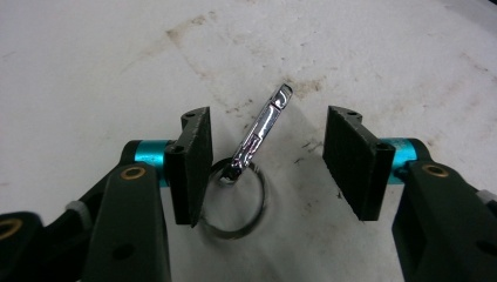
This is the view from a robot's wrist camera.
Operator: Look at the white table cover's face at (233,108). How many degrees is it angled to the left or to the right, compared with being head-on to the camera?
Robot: 5° left
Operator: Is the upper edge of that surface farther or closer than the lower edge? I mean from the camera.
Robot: farther
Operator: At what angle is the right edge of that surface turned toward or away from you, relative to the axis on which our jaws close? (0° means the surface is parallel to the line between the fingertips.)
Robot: 2° toward
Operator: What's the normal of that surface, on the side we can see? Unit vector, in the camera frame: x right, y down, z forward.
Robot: (-0.02, -0.44, -0.90)
